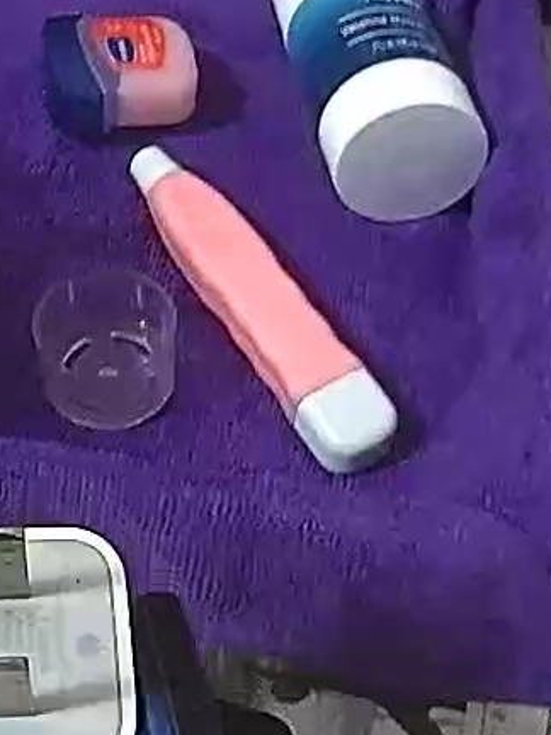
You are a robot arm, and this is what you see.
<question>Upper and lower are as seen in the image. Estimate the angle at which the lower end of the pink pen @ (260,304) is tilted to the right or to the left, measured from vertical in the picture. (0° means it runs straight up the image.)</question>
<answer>right by 37°</answer>
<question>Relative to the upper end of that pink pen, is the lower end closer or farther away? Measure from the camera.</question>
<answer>closer</answer>
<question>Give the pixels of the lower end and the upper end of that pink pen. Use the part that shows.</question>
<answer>(374,461) and (140,150)</answer>
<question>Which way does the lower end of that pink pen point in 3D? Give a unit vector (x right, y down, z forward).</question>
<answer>[0.52, 0.71, -0.48]</answer>
